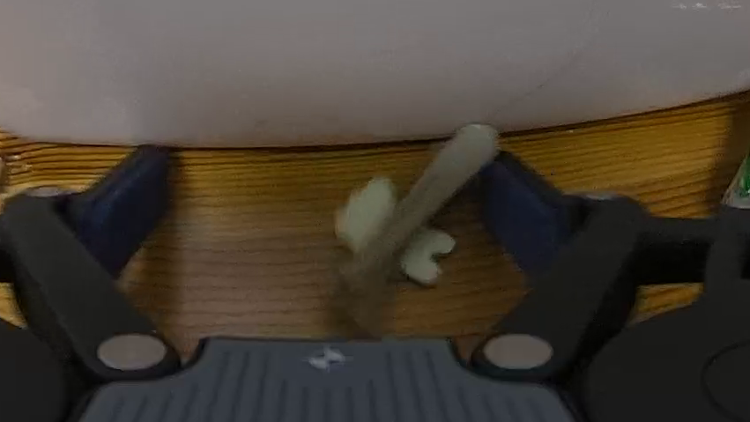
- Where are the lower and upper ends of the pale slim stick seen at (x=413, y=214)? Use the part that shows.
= (x=337, y=303) and (x=486, y=123)
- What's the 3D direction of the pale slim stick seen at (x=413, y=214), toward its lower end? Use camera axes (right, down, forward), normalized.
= x=-0.63, y=0.77, z=0.07
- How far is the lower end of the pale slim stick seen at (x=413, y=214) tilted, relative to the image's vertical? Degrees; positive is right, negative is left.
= -39
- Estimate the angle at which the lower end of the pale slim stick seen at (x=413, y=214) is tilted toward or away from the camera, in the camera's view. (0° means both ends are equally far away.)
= 2 deg away
